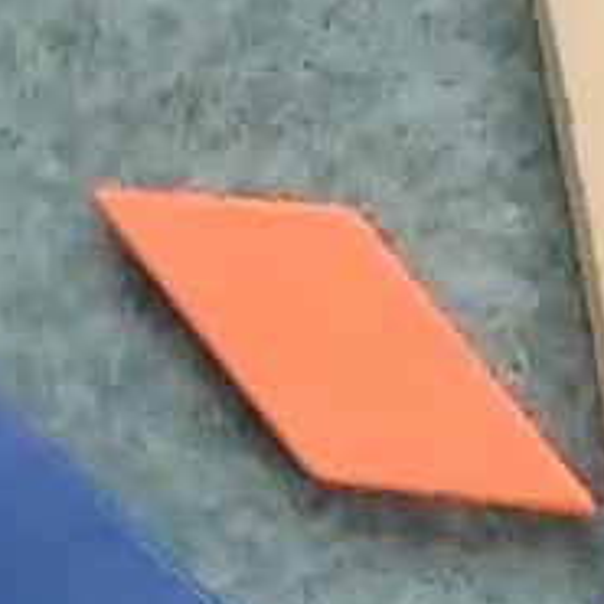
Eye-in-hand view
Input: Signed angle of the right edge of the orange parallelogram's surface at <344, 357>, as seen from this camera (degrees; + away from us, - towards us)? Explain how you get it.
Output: Normal (right, down, forward): x=0.02, y=-0.23, z=-0.97
Result: 3
